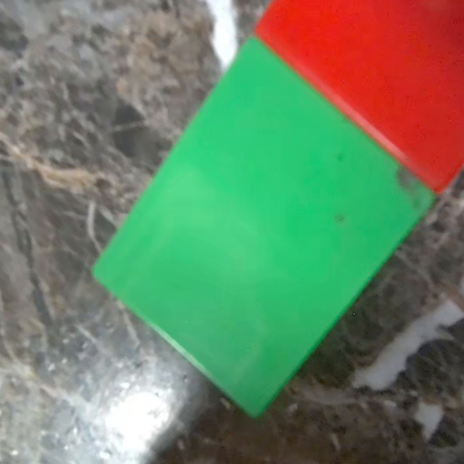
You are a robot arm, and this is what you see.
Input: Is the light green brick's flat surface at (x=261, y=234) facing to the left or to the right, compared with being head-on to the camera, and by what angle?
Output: 8 deg left
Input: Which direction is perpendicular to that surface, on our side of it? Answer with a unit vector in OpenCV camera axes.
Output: [-0.21, 0.04, -0.98]
